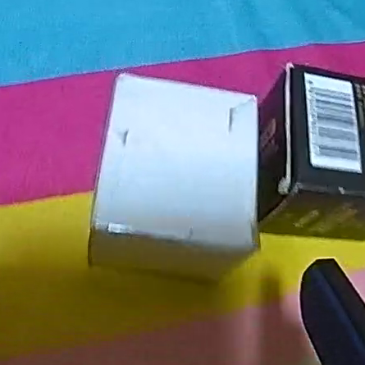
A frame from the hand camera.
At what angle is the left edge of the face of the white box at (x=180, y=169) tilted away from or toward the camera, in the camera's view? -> 11 degrees toward the camera
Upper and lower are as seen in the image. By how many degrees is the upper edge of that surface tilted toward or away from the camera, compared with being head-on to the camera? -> 23 degrees away from the camera
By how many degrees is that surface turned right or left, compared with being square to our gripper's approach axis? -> 8 degrees right
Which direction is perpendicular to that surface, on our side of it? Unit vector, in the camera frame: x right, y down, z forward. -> x=0.19, y=-0.36, z=-0.91
